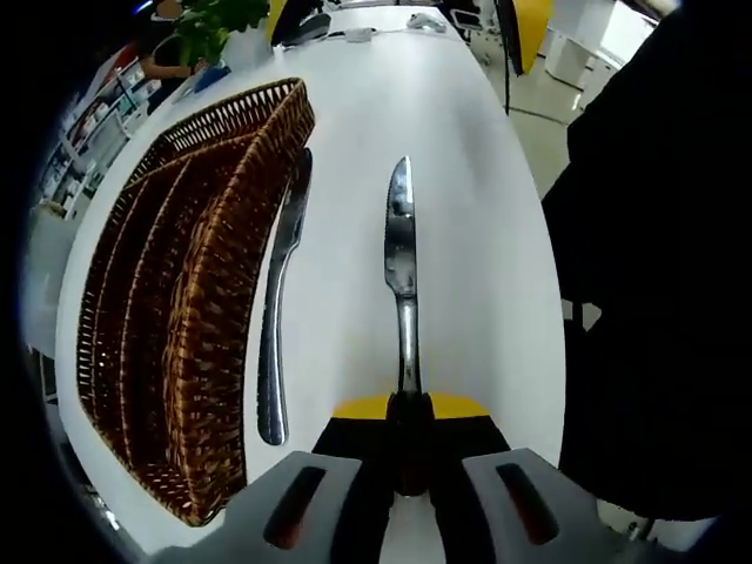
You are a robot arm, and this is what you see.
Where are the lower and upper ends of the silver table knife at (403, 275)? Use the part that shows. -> (410, 394) and (395, 157)
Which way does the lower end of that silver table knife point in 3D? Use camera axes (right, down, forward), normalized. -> [0.02, 0.94, -0.33]
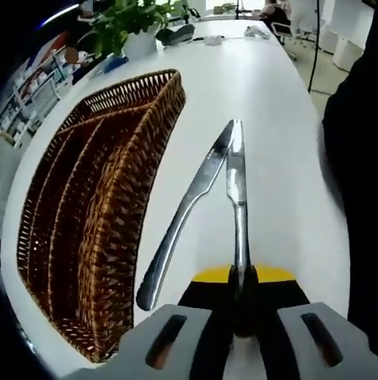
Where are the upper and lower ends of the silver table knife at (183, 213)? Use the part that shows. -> (237, 122) and (140, 308)
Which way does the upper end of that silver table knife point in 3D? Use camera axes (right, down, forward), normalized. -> [0.47, -0.83, 0.29]
